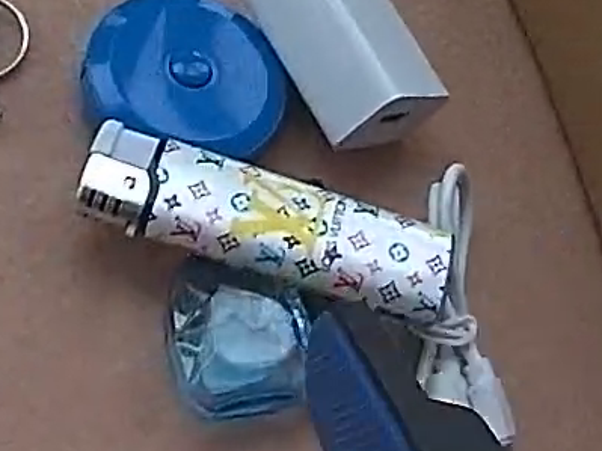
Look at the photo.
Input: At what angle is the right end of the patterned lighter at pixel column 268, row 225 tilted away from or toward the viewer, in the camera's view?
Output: away from the viewer by 4°
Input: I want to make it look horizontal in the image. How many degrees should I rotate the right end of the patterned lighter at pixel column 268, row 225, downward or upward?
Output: turn it upward by 19°
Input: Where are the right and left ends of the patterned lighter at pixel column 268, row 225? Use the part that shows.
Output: column 451, row 287 and column 86, row 161
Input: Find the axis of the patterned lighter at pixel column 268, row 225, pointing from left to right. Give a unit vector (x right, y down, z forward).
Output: [0.94, 0.33, 0.10]
